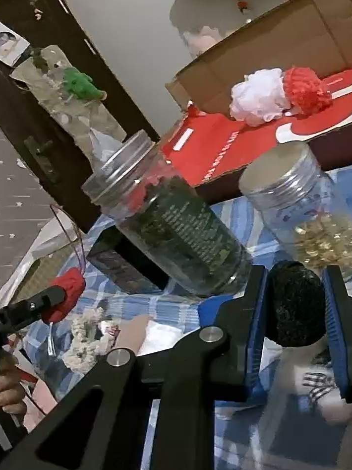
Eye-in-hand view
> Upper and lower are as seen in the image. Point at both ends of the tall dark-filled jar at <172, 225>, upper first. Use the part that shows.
<111, 154> and <238, 291>
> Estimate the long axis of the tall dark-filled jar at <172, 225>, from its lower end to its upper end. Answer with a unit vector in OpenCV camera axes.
x=-0.66, y=-0.67, z=-0.34
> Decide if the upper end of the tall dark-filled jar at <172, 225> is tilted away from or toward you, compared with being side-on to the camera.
toward
